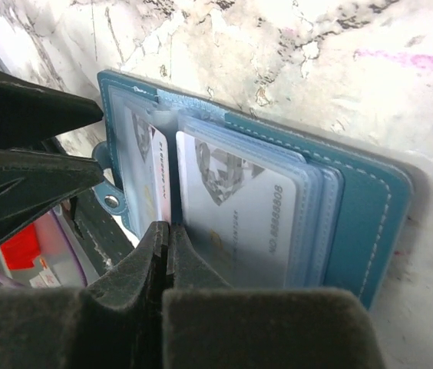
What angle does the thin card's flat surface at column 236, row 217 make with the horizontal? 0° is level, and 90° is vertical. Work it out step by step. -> Normal (right, down, forward): x=-0.72, y=0.33, z=-0.62
Up: x=-0.74, y=0.33, z=-0.59
Result: 2 degrees.
